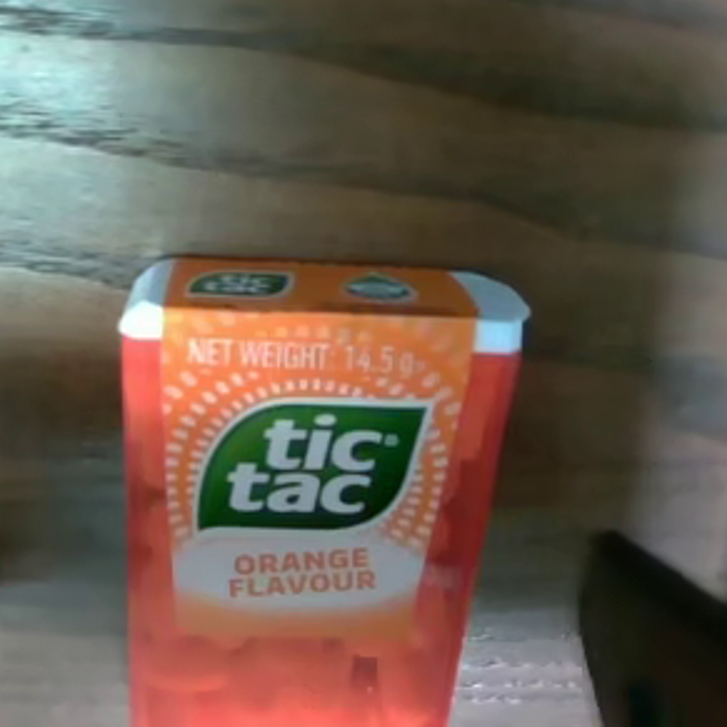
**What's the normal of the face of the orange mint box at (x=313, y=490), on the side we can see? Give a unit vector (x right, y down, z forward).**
x=0.15, y=0.42, z=-0.89

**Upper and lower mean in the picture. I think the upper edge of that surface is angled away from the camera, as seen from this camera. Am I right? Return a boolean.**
false

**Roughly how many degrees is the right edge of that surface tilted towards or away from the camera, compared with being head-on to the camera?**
6° away

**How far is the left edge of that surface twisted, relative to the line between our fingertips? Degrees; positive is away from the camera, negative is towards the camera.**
-6

